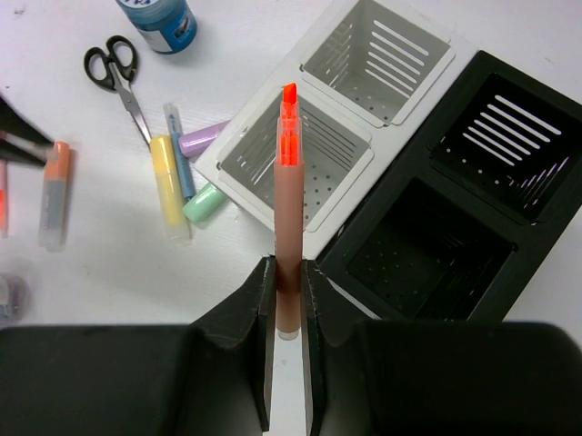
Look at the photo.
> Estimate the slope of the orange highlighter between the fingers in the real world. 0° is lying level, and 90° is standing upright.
31 deg.
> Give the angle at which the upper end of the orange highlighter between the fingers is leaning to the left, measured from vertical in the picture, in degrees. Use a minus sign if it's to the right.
-1
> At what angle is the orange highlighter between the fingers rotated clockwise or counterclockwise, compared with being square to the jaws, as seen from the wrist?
1 deg clockwise.
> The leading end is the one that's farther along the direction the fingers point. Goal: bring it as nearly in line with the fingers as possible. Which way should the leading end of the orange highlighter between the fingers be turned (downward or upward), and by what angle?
Turn it 61 deg downward.
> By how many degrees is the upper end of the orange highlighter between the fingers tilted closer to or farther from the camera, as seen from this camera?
22 deg closer to the camera.
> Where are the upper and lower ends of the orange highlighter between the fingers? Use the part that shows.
x=291, y=83 and x=288, y=339
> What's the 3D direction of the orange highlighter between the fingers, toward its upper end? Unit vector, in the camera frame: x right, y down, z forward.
[0.01, -0.94, -0.35]
